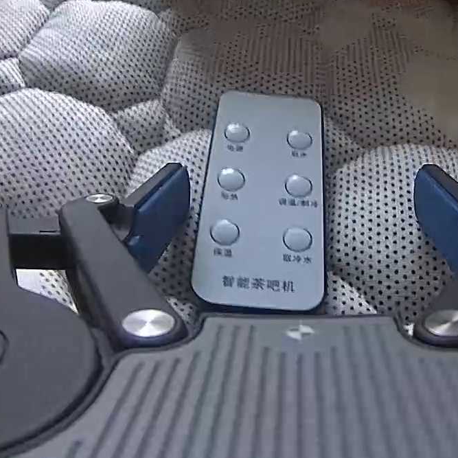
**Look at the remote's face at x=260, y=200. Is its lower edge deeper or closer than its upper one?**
Closer

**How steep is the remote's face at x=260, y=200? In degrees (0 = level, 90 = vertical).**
11°

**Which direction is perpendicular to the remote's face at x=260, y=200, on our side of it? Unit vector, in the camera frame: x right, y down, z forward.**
x=-0.01, y=-0.65, z=-0.76

